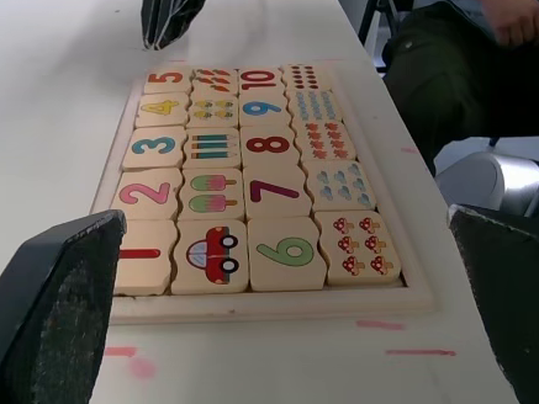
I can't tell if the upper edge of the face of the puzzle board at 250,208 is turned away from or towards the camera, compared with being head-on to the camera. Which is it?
away from the camera

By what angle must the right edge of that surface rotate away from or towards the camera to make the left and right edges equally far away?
turn it towards the camera by 1 degree

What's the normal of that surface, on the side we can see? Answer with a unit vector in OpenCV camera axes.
(0.03, -0.76, -0.65)

